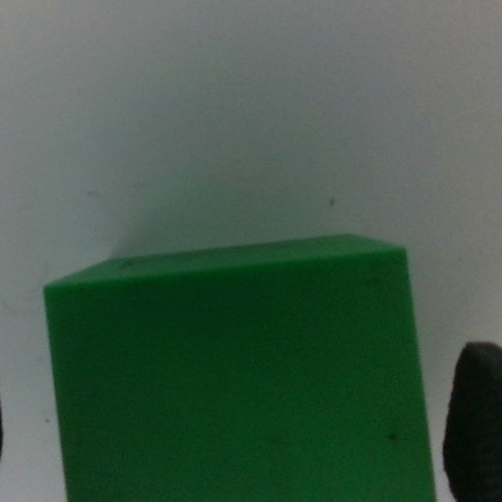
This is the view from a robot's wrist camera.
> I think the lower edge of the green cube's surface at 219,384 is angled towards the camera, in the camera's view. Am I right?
no
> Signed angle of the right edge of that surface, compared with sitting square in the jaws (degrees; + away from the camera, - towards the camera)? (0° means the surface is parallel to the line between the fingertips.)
-2
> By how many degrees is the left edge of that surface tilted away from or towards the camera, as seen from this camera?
1 deg towards the camera
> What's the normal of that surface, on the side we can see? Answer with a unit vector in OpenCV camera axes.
(0.06, 0.08, -0.99)
